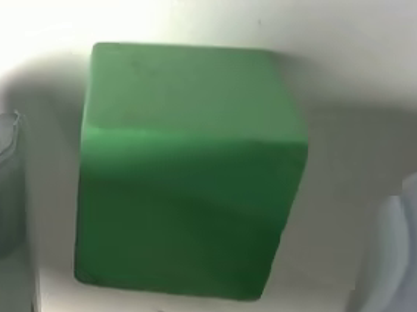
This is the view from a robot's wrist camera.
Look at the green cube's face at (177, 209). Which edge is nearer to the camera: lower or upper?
Upper.
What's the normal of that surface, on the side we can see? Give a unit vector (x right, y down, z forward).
x=0.10, y=0.45, z=-0.89
